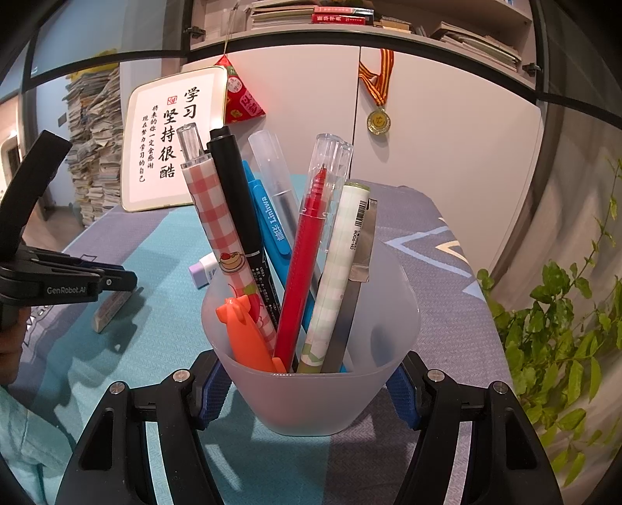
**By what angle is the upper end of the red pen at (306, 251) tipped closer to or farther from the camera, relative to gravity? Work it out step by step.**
Ends: upper (334, 135); lower (279, 367)
Axis, lower to upper (right, down, forward): (0.23, -0.96, -0.13)
Up: (0.04, -0.80, -0.60)
Result: 29° farther

